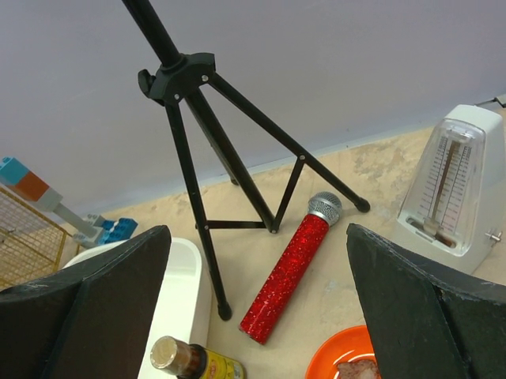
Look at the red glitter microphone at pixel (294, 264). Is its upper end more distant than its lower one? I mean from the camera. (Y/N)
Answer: Y
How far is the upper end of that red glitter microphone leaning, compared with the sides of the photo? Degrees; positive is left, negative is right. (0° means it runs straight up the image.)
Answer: -30
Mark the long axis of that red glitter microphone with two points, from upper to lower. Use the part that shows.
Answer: (333, 194) and (251, 338)
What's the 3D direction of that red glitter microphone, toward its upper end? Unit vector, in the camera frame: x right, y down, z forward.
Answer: [0.53, -0.77, 0.35]
